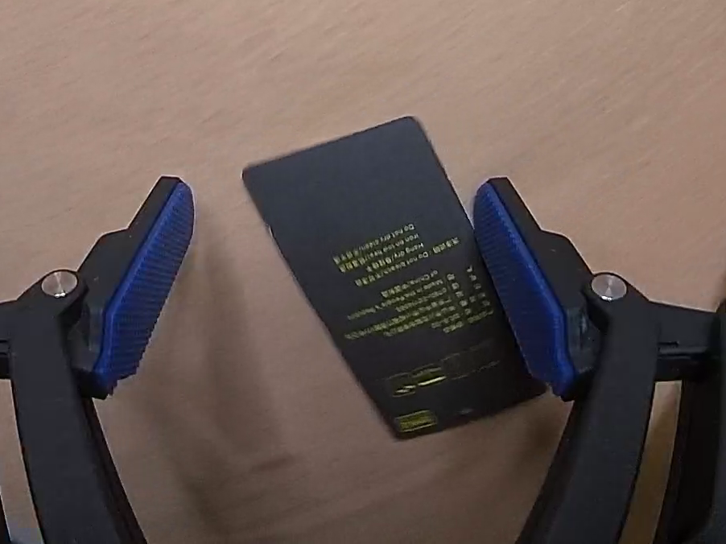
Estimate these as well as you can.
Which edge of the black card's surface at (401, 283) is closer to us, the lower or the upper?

Upper

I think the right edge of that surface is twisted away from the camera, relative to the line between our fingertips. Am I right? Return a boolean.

False

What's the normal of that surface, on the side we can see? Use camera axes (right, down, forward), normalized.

x=-0.17, y=0.38, z=-0.91

